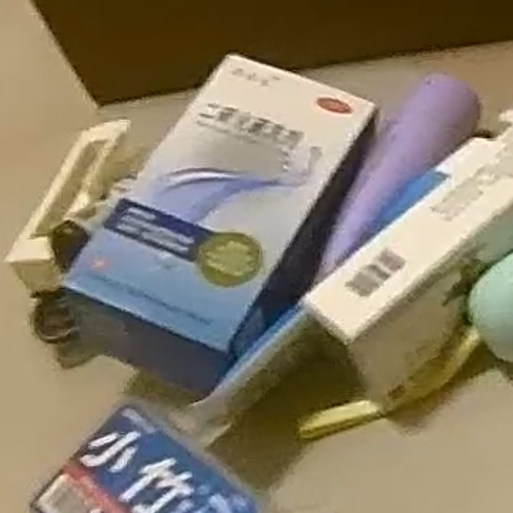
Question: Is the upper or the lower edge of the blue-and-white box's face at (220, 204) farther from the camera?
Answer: upper

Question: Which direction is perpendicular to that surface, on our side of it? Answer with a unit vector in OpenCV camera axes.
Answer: (-0.06, -0.58, -0.81)

